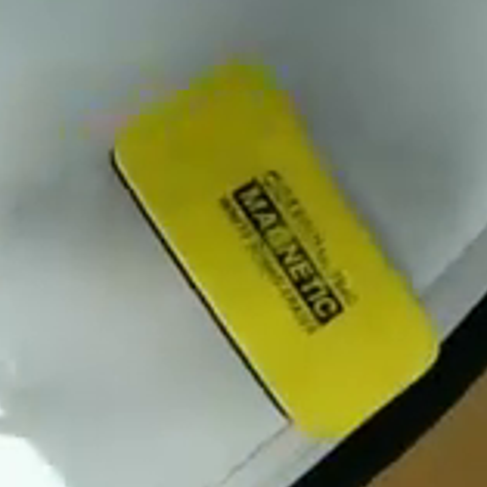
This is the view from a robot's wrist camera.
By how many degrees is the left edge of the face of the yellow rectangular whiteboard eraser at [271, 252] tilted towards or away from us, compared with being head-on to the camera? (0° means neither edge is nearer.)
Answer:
14 degrees towards us
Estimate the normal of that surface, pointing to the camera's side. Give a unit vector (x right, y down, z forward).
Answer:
(0.20, -0.03, -0.98)
